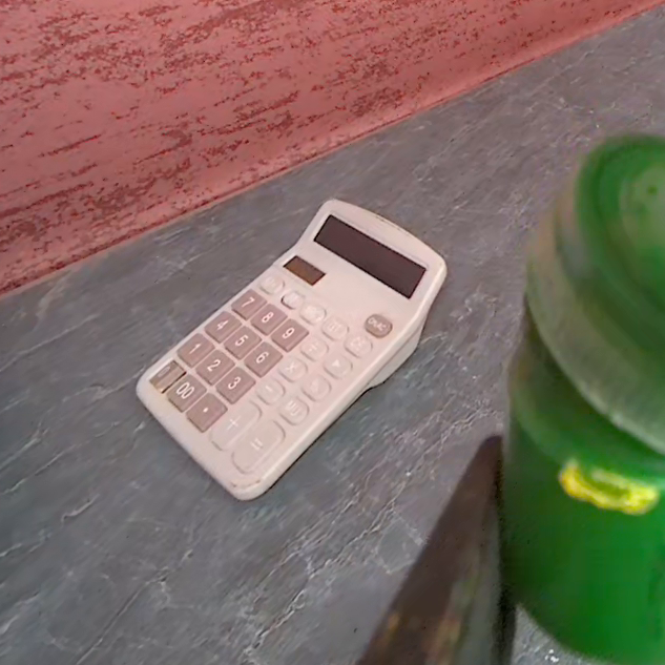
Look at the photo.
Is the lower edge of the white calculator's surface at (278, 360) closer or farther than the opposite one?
Closer

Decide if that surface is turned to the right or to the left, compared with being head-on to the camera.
Left

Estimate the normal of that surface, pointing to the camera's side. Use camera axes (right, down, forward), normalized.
(-0.36, -0.62, -0.70)

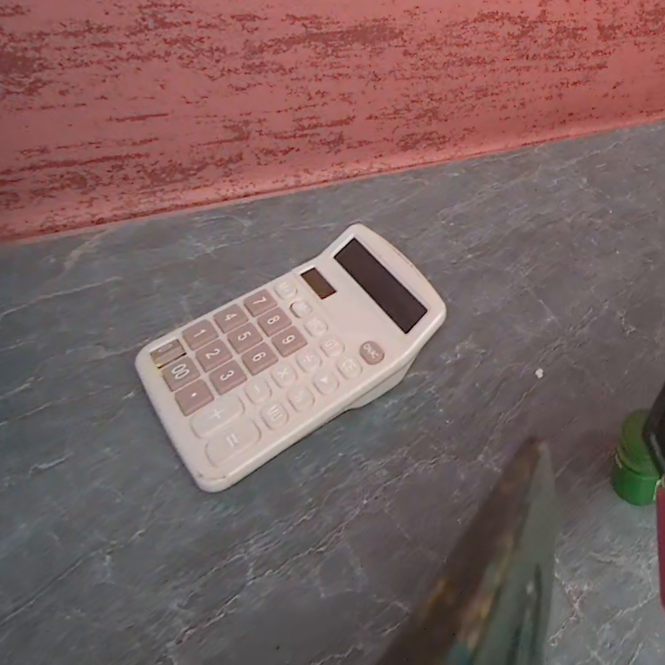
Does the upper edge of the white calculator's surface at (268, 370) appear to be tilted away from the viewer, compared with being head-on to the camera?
Yes

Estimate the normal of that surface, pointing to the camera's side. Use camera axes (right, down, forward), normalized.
(-0.21, -0.68, -0.70)

